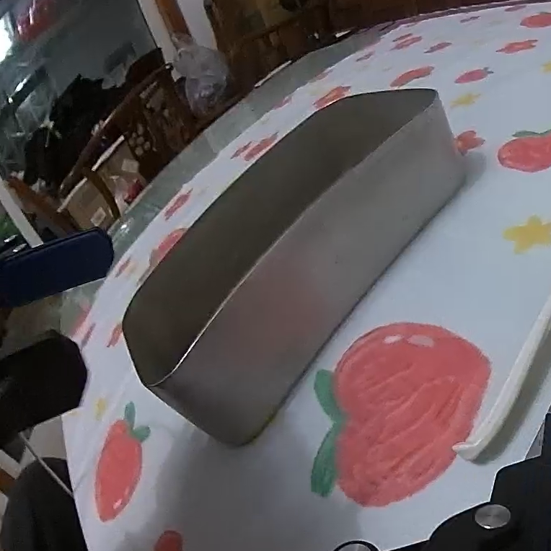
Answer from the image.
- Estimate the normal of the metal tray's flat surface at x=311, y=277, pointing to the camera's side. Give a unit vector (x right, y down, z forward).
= (0.45, 0.23, -0.87)
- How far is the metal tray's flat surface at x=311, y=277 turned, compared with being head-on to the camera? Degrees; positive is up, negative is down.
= -16
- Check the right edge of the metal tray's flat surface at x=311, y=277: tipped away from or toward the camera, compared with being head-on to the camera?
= away from the camera
